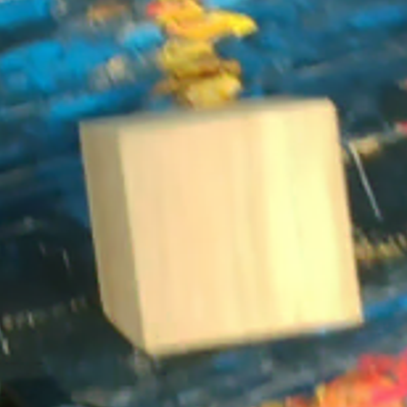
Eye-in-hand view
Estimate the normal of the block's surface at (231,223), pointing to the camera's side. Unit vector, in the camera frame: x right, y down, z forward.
[0.26, 0.09, -0.96]

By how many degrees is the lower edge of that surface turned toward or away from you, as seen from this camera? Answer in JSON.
{"direction": "away", "degrees": 7}

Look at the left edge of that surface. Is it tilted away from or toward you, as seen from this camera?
toward

